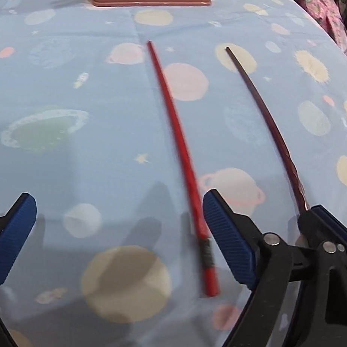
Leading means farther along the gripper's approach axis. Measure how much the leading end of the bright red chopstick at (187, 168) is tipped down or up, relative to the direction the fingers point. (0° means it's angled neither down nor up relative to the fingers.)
40 degrees up.
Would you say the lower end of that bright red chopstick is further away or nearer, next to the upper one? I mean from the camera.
Nearer.
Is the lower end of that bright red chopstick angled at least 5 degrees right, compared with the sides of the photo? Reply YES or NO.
YES
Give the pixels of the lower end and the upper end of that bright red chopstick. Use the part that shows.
(212, 296) and (148, 41)
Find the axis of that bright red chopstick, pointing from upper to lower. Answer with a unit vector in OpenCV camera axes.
(0.21, 0.91, -0.35)
